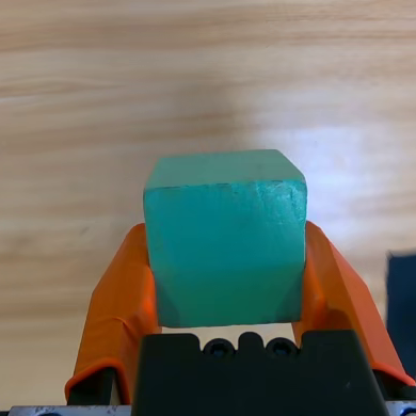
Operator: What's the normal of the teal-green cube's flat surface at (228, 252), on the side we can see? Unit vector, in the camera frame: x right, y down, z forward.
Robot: x=0.02, y=0.31, z=-0.95
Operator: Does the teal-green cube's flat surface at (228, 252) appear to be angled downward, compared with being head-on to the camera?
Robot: Yes.
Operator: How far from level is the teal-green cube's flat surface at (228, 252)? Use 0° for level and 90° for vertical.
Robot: 2 degrees.
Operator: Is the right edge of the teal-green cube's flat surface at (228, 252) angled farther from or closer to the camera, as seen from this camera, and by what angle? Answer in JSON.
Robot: {"direction": "farther", "degrees": 4}
